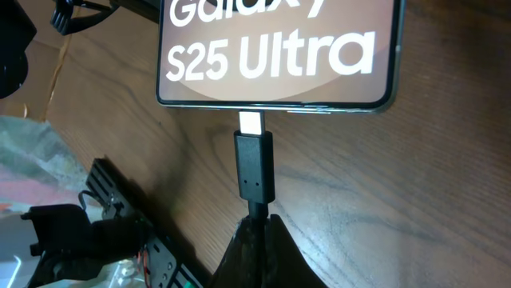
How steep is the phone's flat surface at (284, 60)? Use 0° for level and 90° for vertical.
9°
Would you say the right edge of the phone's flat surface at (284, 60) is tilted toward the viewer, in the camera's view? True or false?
true
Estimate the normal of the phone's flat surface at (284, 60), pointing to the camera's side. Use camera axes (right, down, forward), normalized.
x=-0.48, y=0.03, z=-0.87
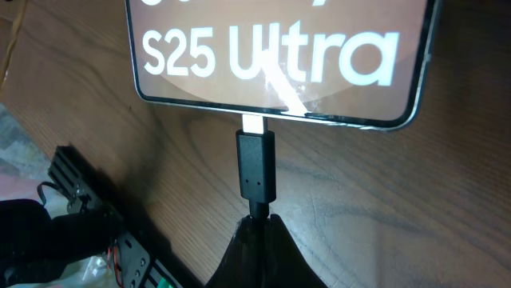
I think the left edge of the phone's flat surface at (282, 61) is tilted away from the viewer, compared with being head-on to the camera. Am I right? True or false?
true
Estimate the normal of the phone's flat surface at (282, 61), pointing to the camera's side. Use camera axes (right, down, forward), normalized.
x=-0.41, y=0.29, z=-0.87
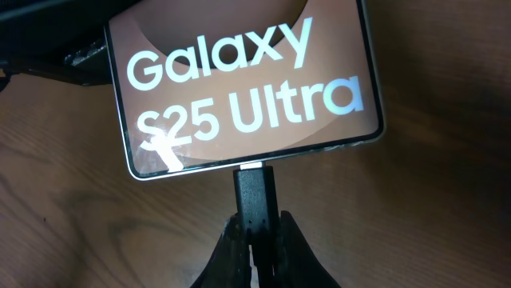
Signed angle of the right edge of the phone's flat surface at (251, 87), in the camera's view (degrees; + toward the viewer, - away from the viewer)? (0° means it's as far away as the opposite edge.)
8
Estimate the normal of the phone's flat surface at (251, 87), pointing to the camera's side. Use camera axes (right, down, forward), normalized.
x=-0.12, y=0.03, z=-0.99
